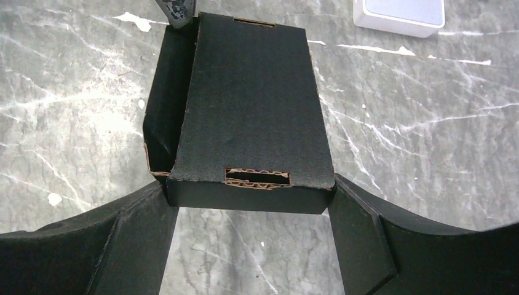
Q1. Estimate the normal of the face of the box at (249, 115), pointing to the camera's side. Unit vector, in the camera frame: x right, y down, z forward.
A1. (0.17, -0.56, -0.81)

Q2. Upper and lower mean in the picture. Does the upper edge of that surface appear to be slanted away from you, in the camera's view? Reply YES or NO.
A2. YES

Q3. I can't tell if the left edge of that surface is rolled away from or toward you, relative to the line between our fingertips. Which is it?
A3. toward me

